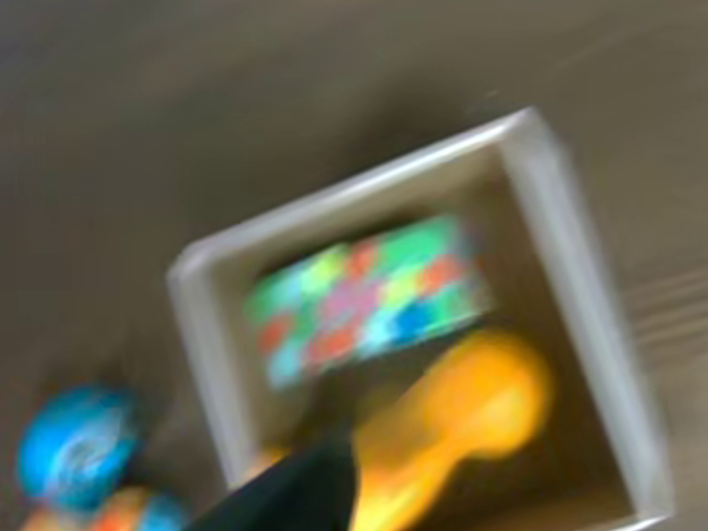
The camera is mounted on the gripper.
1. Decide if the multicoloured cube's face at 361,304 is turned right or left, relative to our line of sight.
Left.
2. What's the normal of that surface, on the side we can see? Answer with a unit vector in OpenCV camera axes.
x=-0.45, y=-0.02, z=-0.89
